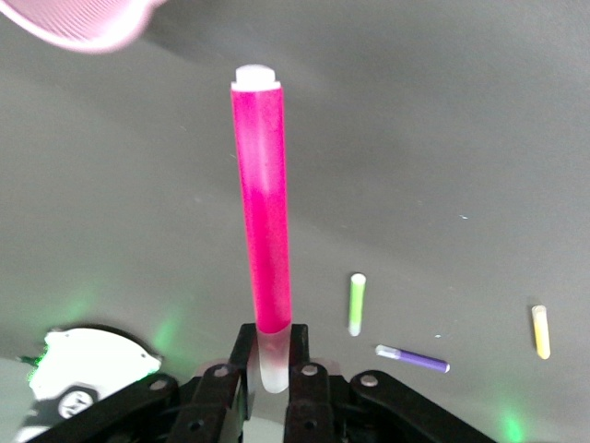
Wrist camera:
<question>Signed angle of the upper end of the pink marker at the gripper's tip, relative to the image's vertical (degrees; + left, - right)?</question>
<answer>4</answer>
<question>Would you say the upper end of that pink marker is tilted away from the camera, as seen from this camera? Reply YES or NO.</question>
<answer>NO</answer>
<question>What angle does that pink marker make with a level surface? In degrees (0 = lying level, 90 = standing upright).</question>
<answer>11 degrees</answer>
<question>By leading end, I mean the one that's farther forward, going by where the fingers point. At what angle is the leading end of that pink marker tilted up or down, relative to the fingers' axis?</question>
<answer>63 degrees down</answer>
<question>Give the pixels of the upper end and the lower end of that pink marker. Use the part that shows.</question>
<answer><255, 64> and <279, 391></answer>
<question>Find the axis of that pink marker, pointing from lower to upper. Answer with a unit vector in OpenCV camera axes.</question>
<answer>(-0.02, -0.85, -0.53)</answer>
